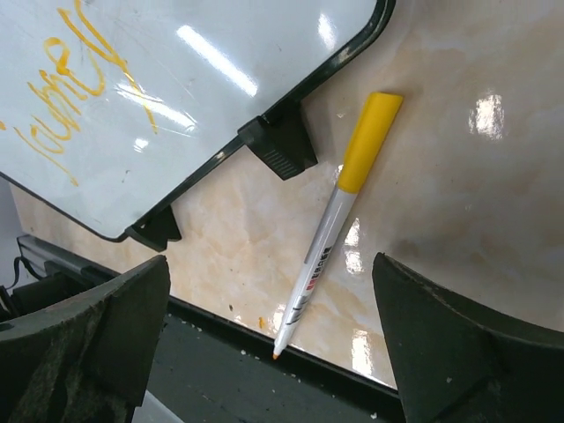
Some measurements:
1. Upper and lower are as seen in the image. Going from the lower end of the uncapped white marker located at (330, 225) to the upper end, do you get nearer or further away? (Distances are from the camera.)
nearer
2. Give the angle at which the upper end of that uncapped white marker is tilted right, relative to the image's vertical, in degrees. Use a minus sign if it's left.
23
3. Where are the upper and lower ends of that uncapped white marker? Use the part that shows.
(387, 90) and (274, 358)
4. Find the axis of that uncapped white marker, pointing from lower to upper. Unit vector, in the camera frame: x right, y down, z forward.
x=0.26, y=-0.81, z=-0.52
